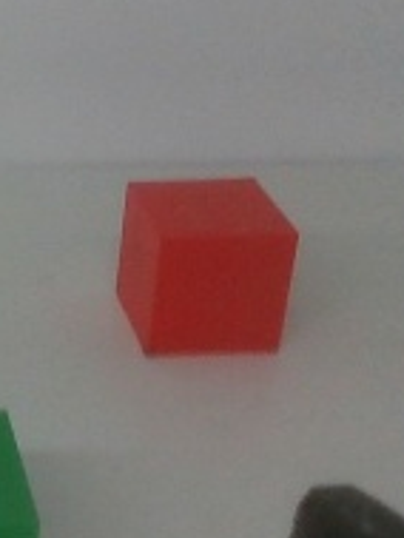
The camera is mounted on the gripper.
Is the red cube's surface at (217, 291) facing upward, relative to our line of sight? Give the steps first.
Normal (right, down, forward): [0.24, 0.59, -0.77]
Result: no
